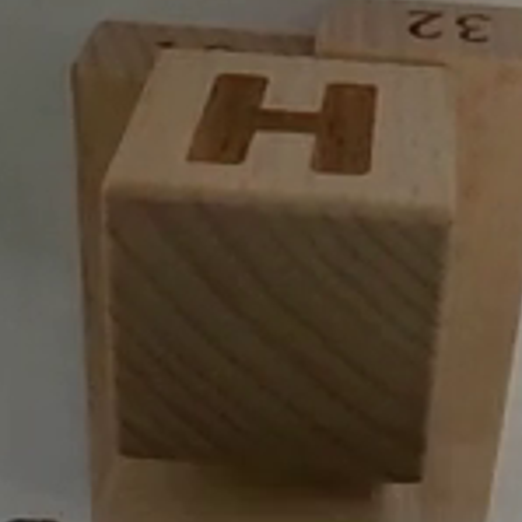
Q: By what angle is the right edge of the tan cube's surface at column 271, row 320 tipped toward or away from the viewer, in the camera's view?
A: toward the viewer by 7°
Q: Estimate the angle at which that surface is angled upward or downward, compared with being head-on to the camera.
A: downward by 31°
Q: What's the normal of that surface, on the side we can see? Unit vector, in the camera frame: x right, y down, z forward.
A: [-0.12, 0.48, -0.87]
